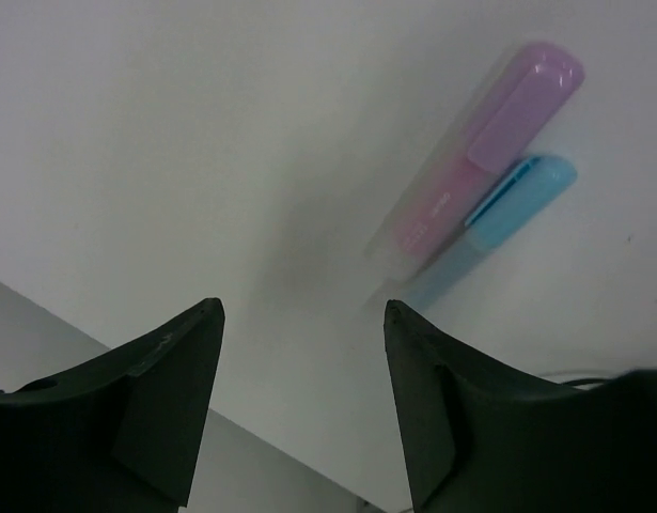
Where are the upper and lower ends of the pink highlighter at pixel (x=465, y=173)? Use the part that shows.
(x=562, y=49) and (x=386, y=273)
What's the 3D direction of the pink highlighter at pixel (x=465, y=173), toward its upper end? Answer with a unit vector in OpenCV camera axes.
(0.35, -0.60, -0.72)
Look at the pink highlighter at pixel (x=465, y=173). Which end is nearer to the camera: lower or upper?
upper
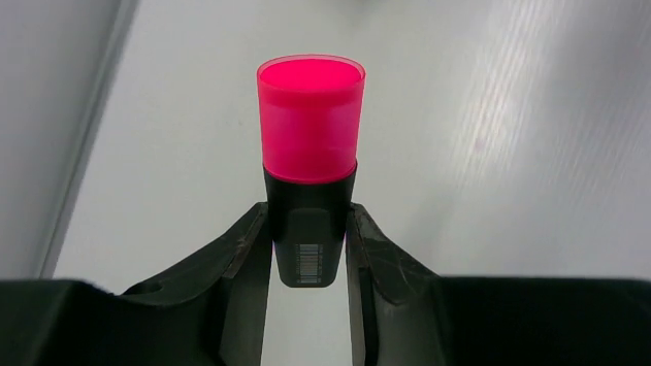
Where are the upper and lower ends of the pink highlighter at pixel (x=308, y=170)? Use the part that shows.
(x=312, y=54) and (x=304, y=287)
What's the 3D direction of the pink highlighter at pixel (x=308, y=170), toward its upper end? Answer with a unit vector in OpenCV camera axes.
(0.06, -0.68, -0.73)
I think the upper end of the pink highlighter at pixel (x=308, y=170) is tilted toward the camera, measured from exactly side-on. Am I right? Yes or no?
yes
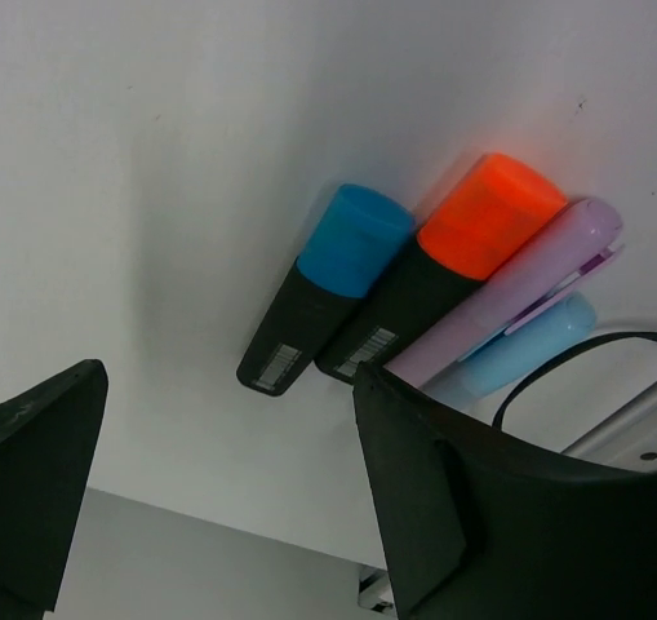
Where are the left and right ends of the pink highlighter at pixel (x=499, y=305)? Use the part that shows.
(x=395, y=380) and (x=622, y=216)
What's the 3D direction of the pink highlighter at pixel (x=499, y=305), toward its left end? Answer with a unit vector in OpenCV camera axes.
(-0.55, 0.57, 0.61)
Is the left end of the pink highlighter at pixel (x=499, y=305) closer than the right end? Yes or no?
no
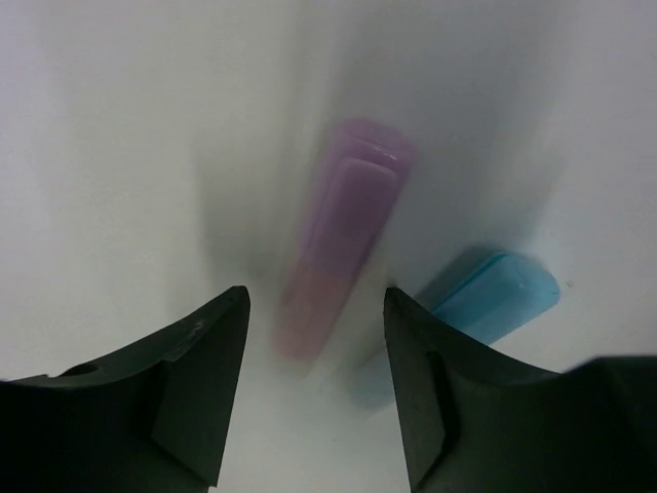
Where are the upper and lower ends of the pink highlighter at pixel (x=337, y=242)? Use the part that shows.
(x=382, y=124) and (x=293, y=359)
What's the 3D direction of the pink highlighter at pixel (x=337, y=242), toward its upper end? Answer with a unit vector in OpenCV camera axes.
(0.26, -0.72, -0.65)
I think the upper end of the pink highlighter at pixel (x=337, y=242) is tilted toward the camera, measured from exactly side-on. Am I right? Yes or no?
yes
